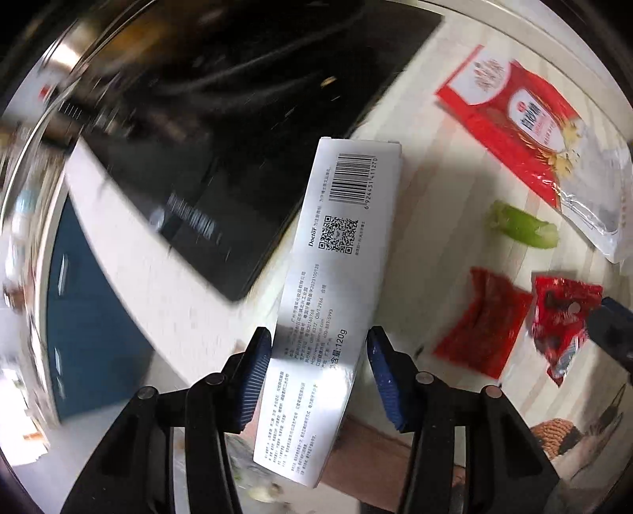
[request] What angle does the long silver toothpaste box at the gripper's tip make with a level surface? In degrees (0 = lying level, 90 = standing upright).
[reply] 0 degrees
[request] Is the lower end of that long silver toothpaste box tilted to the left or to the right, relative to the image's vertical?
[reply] Left
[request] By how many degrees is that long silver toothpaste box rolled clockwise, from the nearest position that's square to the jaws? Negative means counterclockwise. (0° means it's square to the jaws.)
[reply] 13
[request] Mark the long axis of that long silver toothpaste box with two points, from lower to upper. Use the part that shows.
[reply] (282, 480) and (362, 135)
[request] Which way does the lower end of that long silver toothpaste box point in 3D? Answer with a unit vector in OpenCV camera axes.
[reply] (-0.22, 0.97, -0.05)
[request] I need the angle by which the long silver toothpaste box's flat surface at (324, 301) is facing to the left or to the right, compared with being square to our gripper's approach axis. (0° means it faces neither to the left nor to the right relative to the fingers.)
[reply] 19 degrees left
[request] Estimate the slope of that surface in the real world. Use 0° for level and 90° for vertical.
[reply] 5 degrees
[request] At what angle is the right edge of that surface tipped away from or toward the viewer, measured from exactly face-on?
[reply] 16 degrees toward
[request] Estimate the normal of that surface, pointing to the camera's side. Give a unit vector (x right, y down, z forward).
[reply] (-0.30, -0.12, -0.94)
